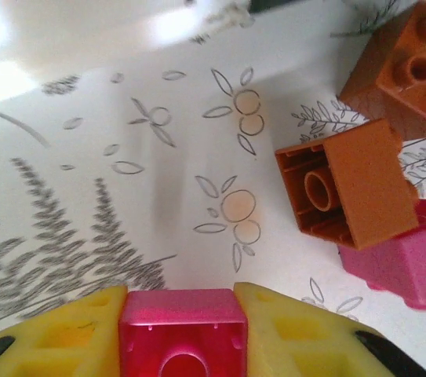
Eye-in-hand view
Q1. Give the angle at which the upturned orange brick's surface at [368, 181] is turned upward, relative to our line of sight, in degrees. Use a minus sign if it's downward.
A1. 0

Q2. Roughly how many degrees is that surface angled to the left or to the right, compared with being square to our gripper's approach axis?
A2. 5° right.

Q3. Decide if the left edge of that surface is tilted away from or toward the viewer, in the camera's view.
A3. Toward.

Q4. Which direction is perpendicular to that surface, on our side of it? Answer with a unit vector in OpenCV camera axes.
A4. x=0.19, y=0.02, z=-0.98

